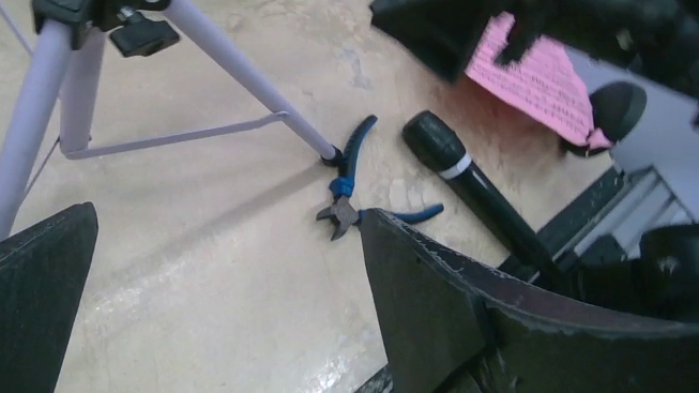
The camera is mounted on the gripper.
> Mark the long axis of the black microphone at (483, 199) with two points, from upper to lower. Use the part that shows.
(411, 118) and (567, 293)
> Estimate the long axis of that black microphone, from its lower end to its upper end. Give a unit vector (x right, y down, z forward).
(-0.64, -0.72, -0.27)
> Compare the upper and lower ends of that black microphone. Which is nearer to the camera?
Upper.
